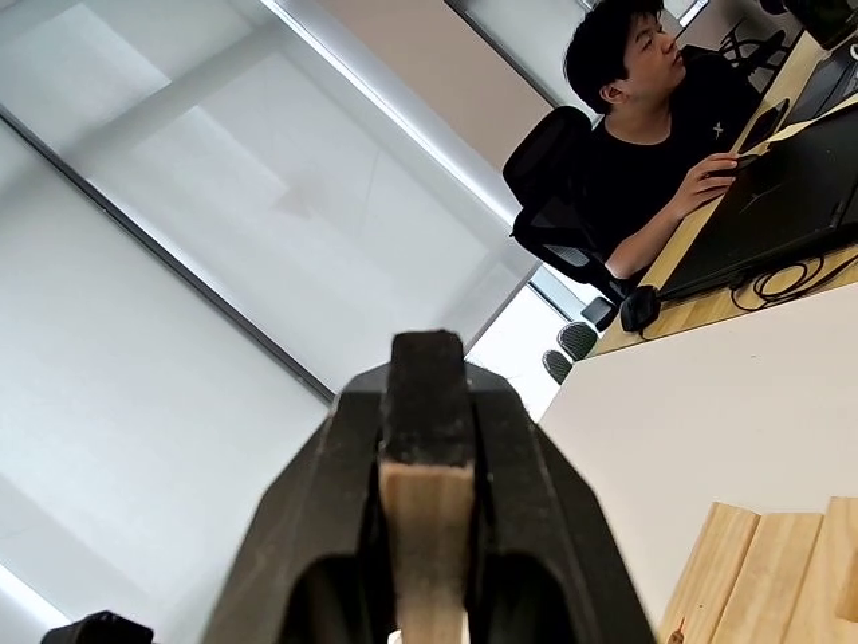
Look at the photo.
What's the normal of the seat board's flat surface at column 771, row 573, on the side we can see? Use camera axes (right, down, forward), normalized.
x=-0.79, y=-0.61, z=0.03
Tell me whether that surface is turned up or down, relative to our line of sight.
up
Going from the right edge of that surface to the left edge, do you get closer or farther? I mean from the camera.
farther
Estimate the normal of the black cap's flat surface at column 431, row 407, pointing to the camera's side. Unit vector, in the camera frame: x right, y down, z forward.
x=-0.02, y=-0.83, z=-0.56
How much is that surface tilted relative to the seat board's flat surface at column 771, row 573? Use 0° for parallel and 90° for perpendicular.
60 deg
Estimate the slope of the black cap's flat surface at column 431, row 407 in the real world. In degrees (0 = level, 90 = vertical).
54 deg
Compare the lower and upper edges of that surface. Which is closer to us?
lower
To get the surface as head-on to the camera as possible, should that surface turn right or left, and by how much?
turn it 1 deg right
